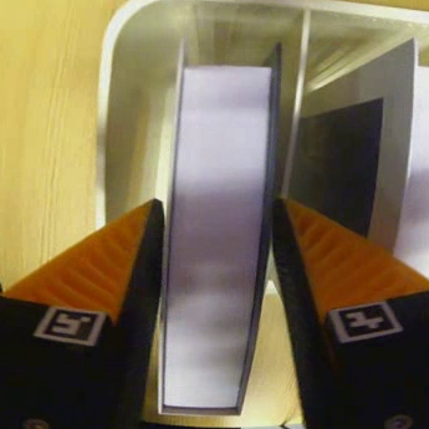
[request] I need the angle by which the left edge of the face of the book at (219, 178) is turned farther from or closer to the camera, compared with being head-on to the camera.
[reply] farther by 1 degree
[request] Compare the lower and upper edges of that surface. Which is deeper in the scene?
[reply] lower
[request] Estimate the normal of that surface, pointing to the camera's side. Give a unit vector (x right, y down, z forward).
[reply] x=-0.03, y=0.28, z=-0.96
